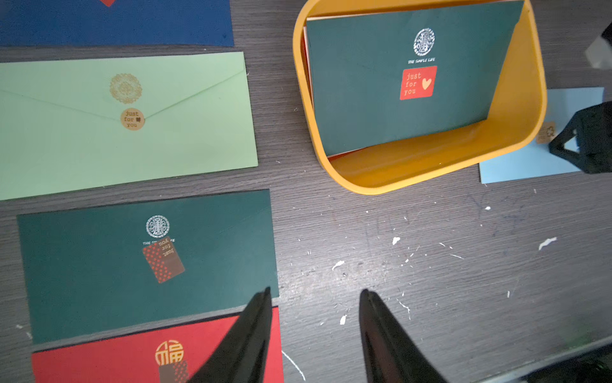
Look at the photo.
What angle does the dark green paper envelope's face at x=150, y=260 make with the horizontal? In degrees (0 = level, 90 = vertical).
0°
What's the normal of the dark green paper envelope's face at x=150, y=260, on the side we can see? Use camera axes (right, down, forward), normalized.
x=0.18, y=0.04, z=-0.98
